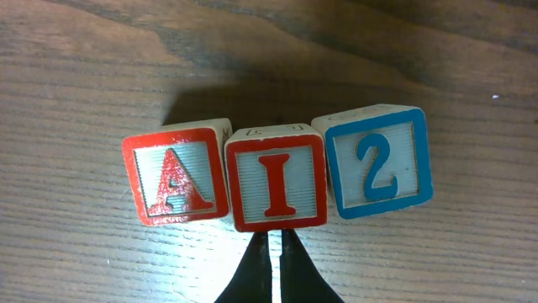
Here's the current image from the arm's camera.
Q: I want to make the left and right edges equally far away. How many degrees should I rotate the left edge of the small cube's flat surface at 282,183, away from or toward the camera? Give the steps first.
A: Normal (right, down, forward): x=0.00, y=0.20, z=-0.98
Result: Turn it 3° away from the camera
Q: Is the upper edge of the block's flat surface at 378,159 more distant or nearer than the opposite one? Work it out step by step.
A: Normal (right, down, forward): x=-0.01, y=0.18, z=-0.98
Result: Nearer
